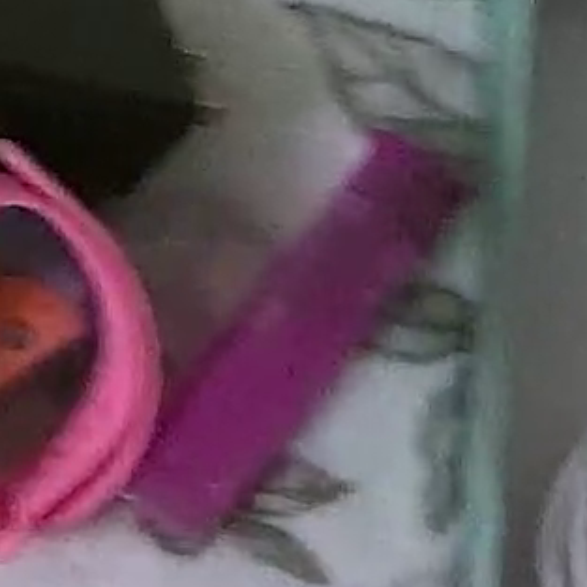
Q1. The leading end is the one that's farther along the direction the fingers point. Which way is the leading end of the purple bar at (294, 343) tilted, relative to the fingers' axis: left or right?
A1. Right.

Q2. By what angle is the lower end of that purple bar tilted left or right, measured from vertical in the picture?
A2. Left by 35 degrees.

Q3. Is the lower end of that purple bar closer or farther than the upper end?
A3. Closer.

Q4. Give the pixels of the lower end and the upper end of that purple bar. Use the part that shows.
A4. (154, 537) and (428, 142)

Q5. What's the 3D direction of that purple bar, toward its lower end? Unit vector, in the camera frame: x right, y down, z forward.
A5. [-0.55, 0.81, -0.21]

